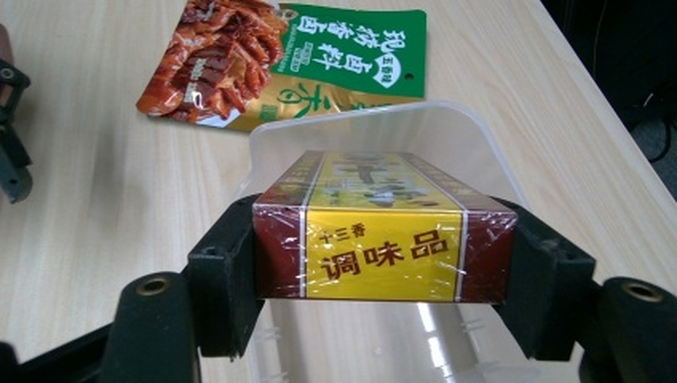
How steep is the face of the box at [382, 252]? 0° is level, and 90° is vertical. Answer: 39 degrees
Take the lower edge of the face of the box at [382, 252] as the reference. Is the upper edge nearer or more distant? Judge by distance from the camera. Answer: nearer
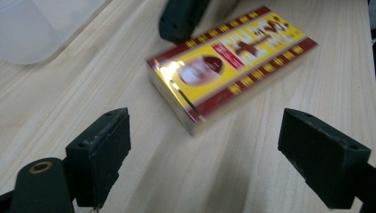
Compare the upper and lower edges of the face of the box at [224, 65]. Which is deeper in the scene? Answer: the upper edge
